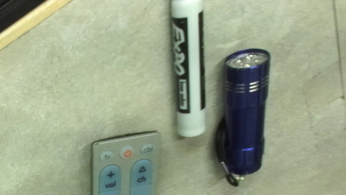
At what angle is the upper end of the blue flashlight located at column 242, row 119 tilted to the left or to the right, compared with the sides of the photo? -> 2° to the right.
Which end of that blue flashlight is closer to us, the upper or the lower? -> The upper end.
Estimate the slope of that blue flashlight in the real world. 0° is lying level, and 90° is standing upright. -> 0°.
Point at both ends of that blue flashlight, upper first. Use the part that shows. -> column 244, row 49 and column 241, row 185
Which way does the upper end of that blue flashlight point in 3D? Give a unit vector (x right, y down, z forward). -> (-0.11, -0.88, -0.47)
